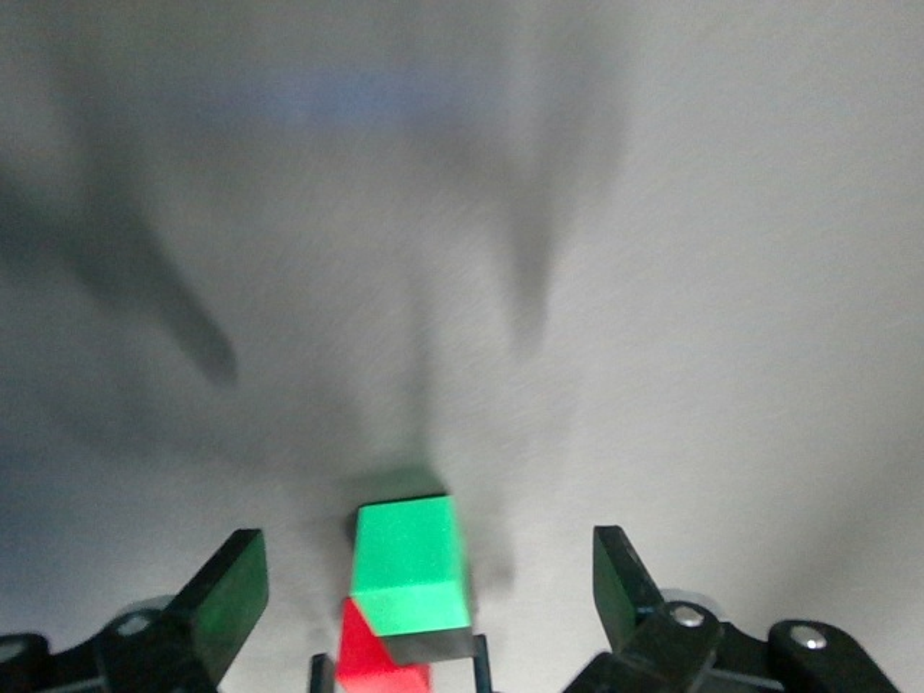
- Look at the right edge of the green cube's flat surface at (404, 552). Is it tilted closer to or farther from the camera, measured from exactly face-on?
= closer
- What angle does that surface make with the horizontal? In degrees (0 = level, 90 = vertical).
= 86 degrees
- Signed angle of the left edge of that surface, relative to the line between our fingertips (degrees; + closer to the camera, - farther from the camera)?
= -5
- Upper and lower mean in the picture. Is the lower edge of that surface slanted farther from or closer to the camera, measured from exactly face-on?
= closer
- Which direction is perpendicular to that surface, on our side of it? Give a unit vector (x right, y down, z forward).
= x=-0.11, y=-0.82, z=-0.57
